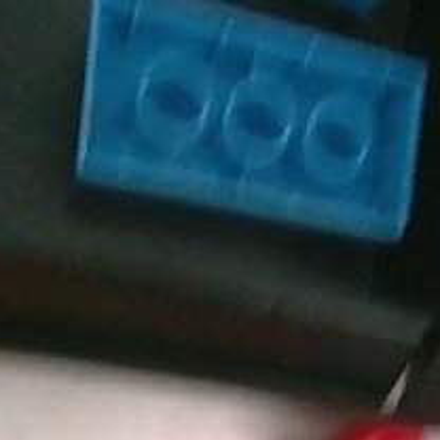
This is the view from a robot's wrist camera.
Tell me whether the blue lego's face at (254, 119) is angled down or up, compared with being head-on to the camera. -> Up
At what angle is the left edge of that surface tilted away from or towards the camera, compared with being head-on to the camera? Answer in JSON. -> {"direction": "towards", "degrees": 18}
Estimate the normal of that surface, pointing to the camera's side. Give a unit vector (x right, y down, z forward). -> [0.25, -0.20, -0.95]
